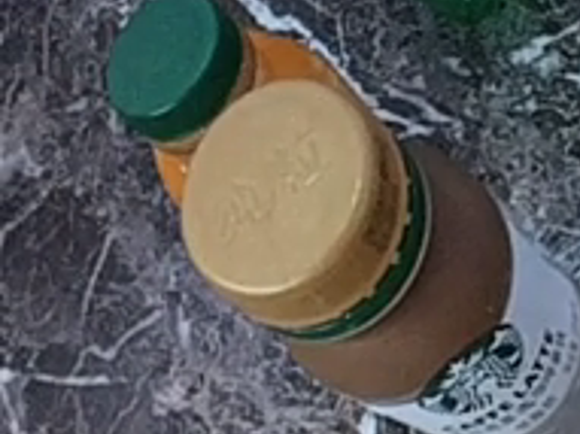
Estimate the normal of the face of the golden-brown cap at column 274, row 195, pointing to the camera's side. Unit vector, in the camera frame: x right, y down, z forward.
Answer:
(-0.50, -0.35, -0.80)
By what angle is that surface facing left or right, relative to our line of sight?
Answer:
left by 33°
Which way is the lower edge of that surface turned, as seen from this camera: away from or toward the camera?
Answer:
toward
